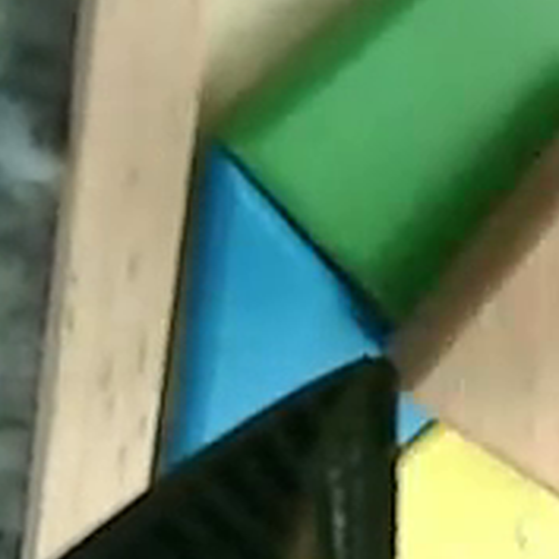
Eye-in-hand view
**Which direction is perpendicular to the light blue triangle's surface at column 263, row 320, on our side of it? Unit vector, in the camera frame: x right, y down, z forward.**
x=0.27, y=0.40, z=-0.88

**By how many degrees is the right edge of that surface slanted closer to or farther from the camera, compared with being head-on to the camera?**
17 deg farther from the camera.

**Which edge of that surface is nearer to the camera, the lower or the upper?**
The upper edge.

